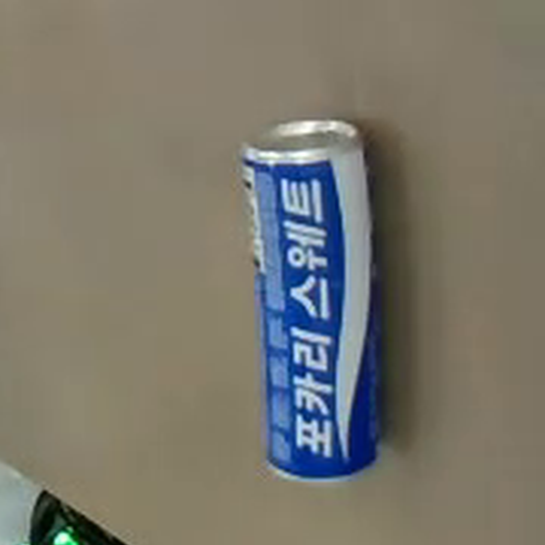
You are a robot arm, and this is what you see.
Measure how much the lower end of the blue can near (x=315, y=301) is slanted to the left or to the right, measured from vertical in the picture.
to the right by 4°
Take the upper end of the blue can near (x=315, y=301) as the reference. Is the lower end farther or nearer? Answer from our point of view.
farther
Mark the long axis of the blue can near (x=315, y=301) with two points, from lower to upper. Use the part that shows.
(x=323, y=480) and (x=295, y=122)
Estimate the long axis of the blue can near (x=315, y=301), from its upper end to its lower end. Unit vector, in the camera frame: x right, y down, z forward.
(0.10, 0.94, 0.31)
